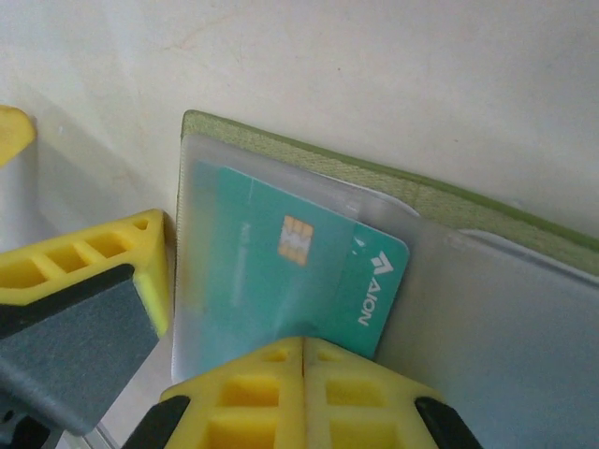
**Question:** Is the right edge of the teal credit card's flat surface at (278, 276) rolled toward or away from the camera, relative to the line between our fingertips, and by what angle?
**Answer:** toward the camera by 34°

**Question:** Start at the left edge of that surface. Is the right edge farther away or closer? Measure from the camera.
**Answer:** closer

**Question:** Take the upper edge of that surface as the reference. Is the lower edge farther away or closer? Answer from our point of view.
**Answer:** farther away

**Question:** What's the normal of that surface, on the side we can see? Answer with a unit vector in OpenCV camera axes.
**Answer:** (-0.57, 0.21, -0.79)

